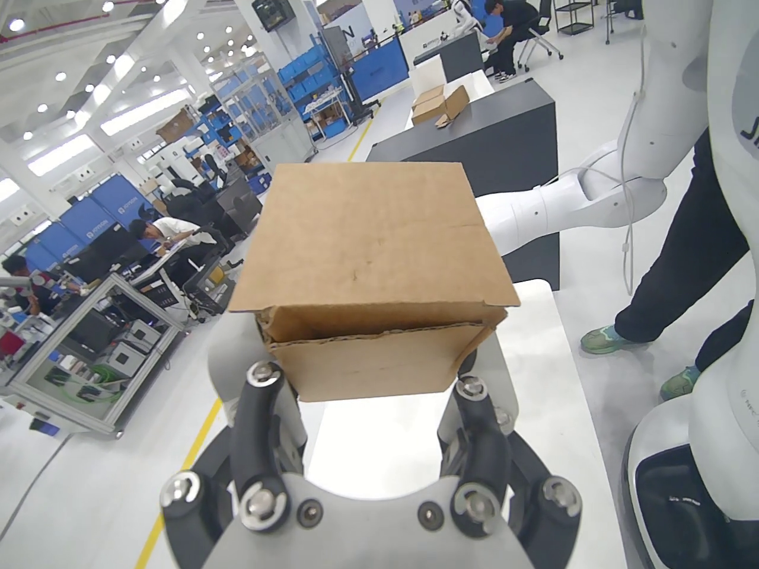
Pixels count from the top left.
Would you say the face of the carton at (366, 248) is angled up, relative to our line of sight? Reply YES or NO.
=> YES
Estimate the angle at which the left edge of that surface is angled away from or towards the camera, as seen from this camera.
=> 0 degrees
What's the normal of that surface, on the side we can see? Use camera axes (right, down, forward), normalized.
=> x=0.04, y=-0.64, z=-0.77
